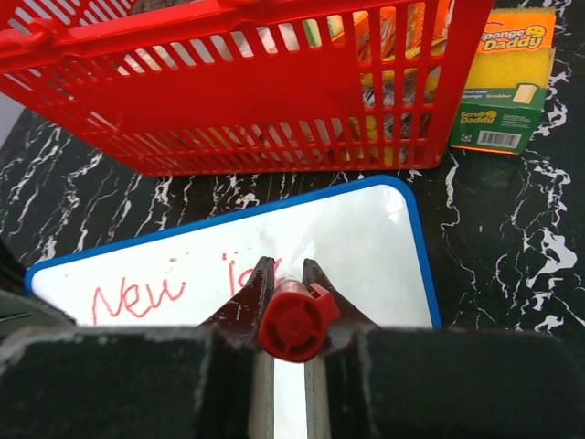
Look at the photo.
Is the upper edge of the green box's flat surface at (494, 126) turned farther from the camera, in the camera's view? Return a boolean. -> False
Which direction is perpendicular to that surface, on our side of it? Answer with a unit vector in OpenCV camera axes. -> x=-0.34, y=0.88, z=-0.33
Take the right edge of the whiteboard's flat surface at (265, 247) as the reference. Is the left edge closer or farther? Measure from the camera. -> Farther
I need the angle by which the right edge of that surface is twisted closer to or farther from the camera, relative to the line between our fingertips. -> Closer by 9 degrees
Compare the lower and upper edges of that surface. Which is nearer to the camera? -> Upper
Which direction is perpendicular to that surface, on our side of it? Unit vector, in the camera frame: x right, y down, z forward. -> x=-0.17, y=0.24, z=-0.96
